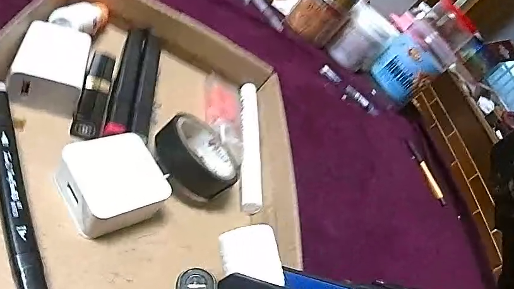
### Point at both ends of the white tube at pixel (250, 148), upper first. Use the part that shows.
(248, 82) and (251, 214)

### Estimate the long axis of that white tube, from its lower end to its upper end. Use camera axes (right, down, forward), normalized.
[-0.02, -0.69, 0.72]

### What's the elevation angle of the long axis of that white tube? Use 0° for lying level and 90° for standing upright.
1°

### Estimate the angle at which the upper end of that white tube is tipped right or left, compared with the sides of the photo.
left by 1°

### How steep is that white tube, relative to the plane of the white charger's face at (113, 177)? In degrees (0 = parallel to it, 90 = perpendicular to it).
0°

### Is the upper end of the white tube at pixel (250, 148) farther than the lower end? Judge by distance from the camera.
yes

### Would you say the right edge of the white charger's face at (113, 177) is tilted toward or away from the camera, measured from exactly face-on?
away

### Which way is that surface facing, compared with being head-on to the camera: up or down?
up

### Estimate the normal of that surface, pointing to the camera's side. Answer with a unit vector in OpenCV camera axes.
[0.61, -0.58, -0.54]

